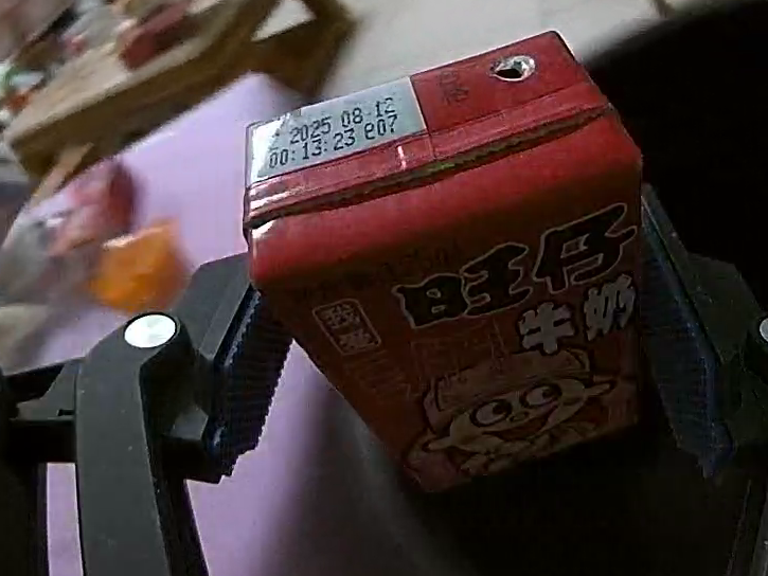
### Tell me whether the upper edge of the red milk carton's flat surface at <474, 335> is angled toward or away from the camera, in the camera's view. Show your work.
Normal (right, down, forward): x=0.11, y=0.75, z=-0.65
Result: Toward the camera.

